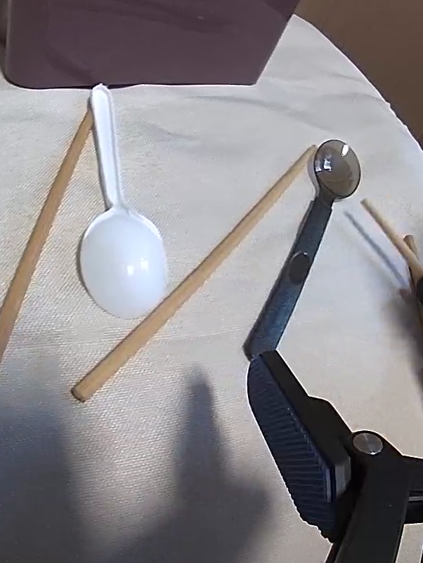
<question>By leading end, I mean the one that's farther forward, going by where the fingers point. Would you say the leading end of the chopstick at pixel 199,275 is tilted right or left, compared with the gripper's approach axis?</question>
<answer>right</answer>
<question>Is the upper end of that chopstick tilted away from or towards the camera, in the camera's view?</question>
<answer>away from the camera</answer>
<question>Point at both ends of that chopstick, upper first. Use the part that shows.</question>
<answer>314,146 and 75,397</answer>
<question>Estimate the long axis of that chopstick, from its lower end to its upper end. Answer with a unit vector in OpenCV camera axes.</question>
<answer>(0.53, -0.58, 0.62)</answer>
